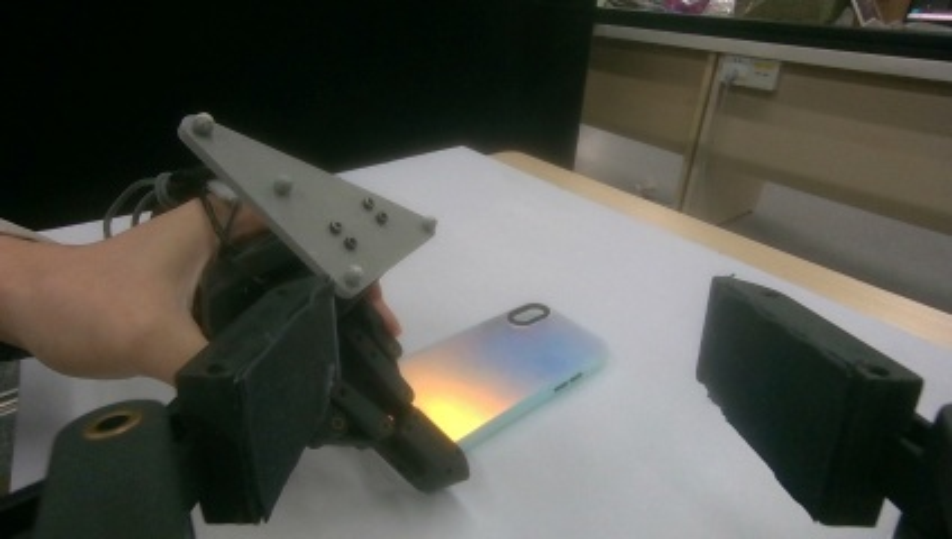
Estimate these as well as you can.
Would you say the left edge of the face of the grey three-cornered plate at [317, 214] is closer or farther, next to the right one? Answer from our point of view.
Closer.
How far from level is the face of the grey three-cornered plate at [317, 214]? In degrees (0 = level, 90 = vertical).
43°.
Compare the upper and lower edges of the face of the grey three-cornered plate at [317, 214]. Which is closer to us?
Lower.
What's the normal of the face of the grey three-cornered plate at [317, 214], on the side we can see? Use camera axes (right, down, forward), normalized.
[0.61, -0.44, -0.66]
